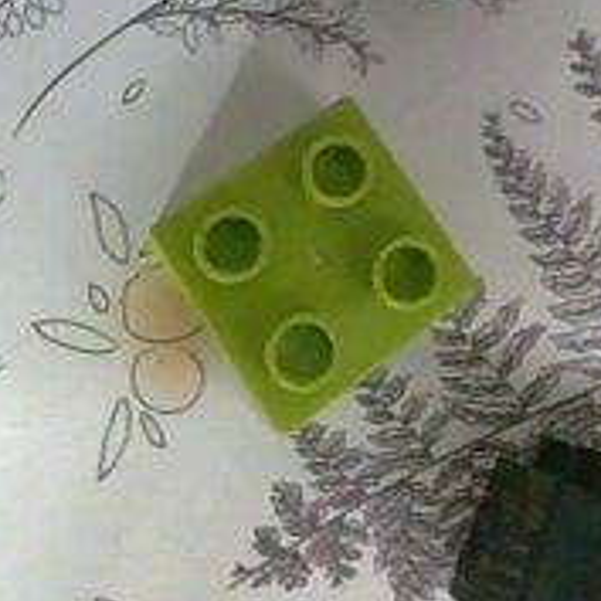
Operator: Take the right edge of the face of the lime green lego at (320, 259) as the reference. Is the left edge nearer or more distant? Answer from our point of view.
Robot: Nearer
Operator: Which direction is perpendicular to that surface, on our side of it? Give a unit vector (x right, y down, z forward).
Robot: [0.13, -0.02, -0.99]
